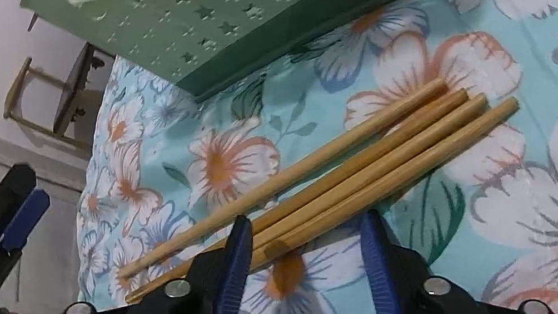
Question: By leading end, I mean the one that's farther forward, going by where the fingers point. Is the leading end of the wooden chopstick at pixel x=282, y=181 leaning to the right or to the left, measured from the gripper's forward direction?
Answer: left

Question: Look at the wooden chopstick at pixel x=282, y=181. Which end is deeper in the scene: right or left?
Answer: left

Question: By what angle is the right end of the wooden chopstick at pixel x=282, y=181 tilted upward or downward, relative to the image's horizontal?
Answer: 31 deg up

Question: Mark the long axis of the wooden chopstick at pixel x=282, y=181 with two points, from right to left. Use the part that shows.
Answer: x=444, y=80 and x=119, y=276

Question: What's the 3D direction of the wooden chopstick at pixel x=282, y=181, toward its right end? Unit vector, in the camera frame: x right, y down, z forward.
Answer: x=0.73, y=-0.48, z=-0.49

